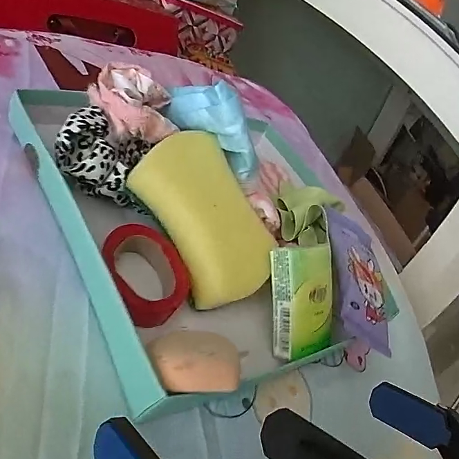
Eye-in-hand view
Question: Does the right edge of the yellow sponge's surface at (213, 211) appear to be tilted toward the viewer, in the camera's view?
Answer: No

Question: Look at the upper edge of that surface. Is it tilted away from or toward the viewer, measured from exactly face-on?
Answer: Away from the viewer

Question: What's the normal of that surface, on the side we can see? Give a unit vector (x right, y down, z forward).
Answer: [0.66, -0.35, -0.66]

